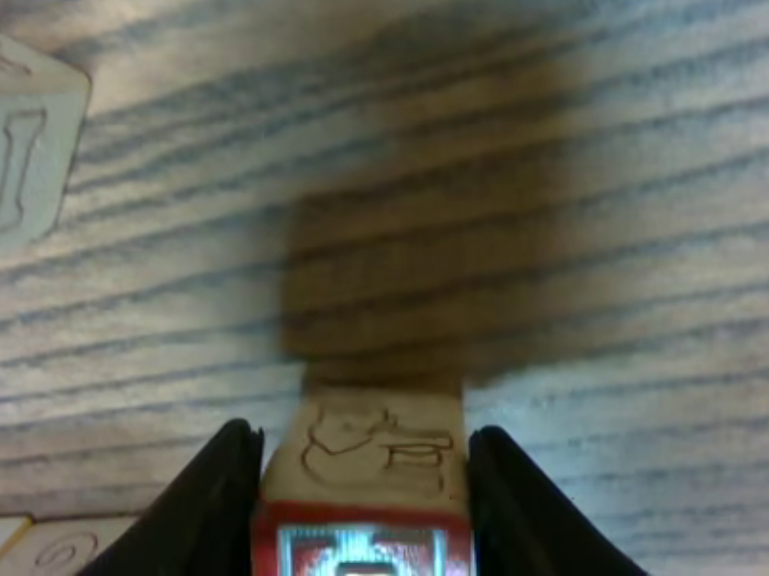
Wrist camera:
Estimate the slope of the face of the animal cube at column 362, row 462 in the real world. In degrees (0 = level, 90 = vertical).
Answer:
81 degrees
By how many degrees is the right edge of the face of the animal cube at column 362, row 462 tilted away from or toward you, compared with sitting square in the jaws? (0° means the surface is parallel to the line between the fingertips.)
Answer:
away from me by 1 degree
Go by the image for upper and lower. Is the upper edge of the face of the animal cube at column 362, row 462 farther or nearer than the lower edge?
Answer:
farther
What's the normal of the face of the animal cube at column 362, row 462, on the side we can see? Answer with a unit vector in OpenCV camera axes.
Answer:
[0.03, -0.98, -0.21]
